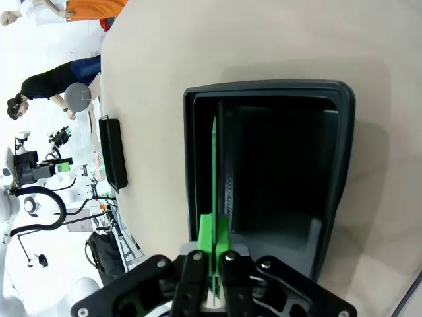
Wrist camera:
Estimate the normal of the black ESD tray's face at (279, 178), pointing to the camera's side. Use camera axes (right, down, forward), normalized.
(-0.81, 0.18, -0.55)
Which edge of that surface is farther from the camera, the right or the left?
left
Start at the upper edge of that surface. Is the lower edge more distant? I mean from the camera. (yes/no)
yes
